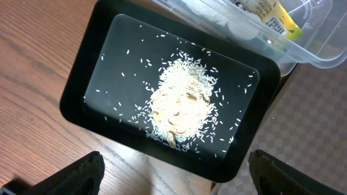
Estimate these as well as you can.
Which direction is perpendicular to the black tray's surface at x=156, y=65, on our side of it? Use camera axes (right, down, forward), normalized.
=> [-0.04, 0.07, -1.00]
